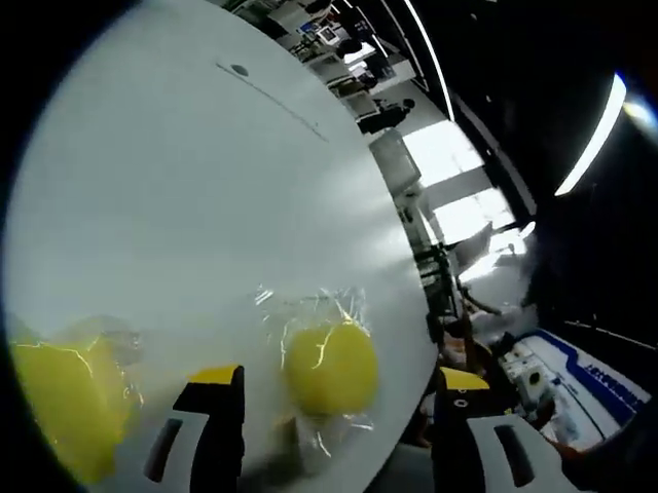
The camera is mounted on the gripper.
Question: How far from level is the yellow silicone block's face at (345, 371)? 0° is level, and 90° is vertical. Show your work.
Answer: Normal (right, down, forward): (0.65, -0.34, -0.68)
Up: (0.80, -0.35, -0.48)
Result: 15 degrees

